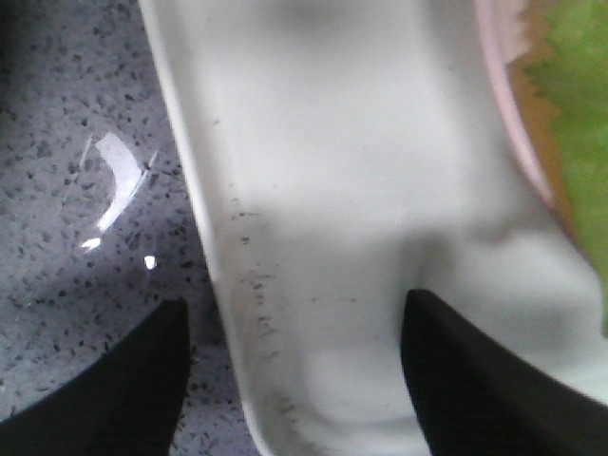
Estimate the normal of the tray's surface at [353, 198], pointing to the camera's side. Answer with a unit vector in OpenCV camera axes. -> [-0.02, 0.16, -0.99]
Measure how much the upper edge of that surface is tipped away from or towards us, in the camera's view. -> Towards by 5 degrees
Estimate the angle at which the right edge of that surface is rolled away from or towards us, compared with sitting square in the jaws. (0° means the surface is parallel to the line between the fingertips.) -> Towards by 4 degrees
